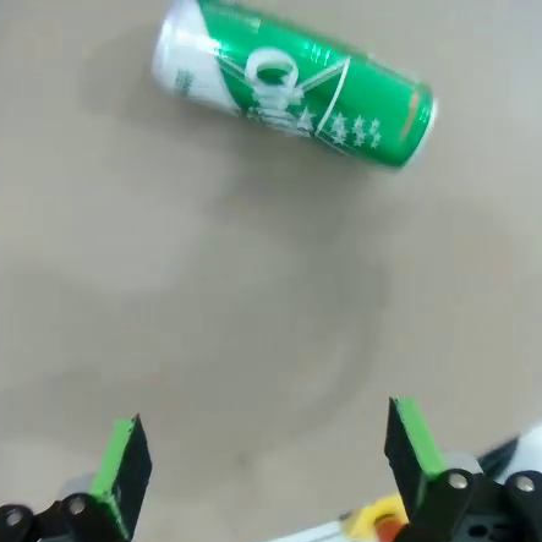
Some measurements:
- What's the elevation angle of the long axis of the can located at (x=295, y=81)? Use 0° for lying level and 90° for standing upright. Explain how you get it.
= Ends: right (x=426, y=138); left (x=158, y=38)
Axis, left to right (right, down, forward): [0.93, 0.29, 0.22]
Up: [0.17, 0.23, -0.96]
Result: 1°
